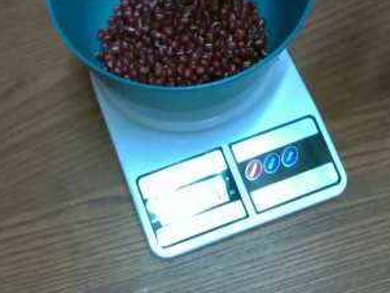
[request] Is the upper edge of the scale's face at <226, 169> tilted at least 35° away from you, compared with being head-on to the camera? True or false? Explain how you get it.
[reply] Normal (right, down, forward): (0.03, -0.30, -0.95)
Result: false
